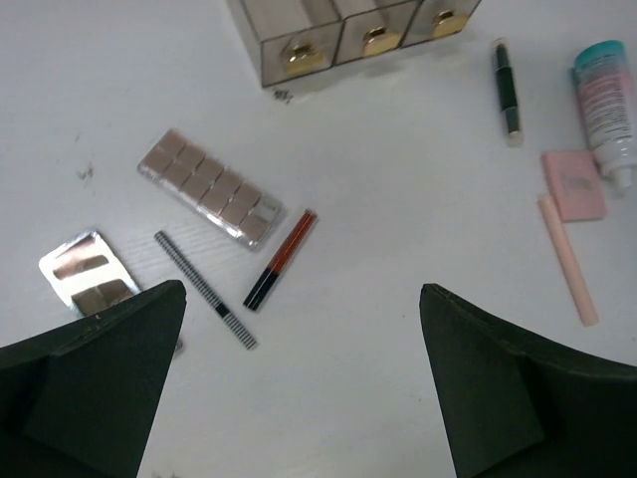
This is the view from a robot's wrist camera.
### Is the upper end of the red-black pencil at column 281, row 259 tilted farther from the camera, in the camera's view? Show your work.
Ends: upper column 313, row 212; lower column 247, row 308
Axis, lower to upper (right, down, forward): [0.53, -0.80, 0.29]
Result: Yes.

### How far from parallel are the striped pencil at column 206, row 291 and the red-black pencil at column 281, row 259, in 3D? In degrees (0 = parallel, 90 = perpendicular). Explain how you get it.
Ends: upper column 156, row 233; lower column 254, row 347
Axis, lower to upper (right, down, forward): [-0.67, -0.74, 0.09]
Other ends: upper column 313, row 212; lower column 247, row 308
Other axis, lower to upper: [0.53, -0.80, 0.29]
Result: 75 degrees.

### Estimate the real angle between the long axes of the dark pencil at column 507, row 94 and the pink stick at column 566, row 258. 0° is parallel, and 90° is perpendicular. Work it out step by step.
Ends: upper column 498, row 39; lower column 516, row 146
Axis, lower to upper (right, down, forward): [-0.05, -0.97, 0.22]
Other ends: upper column 543, row 195; lower column 591, row 325
Other axis, lower to upper: [-0.25, -0.95, 0.18]
Result: 12 degrees.

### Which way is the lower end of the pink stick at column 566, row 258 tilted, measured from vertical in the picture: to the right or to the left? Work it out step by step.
Ends: lower column 591, row 325; upper column 543, row 195
Result: To the right.

